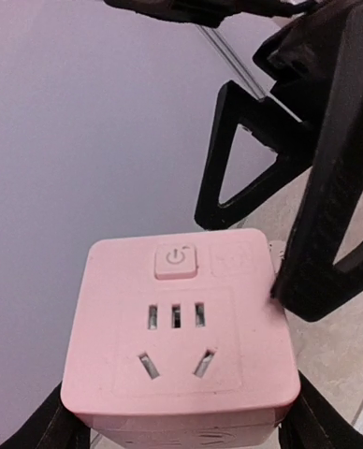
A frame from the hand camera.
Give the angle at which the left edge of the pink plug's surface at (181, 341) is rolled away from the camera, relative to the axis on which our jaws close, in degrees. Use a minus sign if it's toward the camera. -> 3
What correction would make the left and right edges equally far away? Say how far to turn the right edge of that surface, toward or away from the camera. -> turn it 4° away from the camera
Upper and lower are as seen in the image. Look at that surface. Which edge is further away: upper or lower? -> upper
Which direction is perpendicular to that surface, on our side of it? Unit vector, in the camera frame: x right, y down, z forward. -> (-0.06, -0.70, -0.71)
